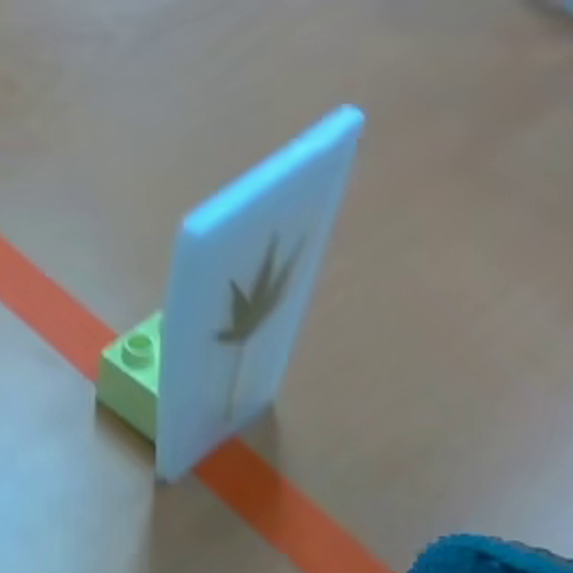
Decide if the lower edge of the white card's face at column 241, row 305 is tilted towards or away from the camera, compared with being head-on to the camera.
away
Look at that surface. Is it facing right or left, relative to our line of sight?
right
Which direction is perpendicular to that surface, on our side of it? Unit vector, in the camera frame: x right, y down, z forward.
x=0.77, y=0.52, z=-0.36
